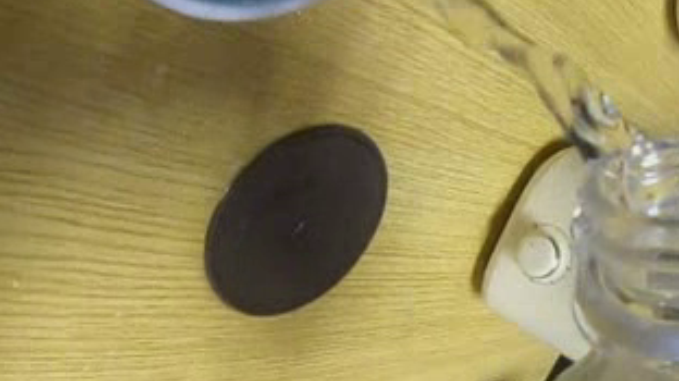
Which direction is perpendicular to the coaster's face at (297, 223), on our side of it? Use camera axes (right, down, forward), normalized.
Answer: [0.62, 0.46, -0.64]
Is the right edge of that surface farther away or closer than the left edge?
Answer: Farther away.
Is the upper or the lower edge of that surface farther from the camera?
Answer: Lower.
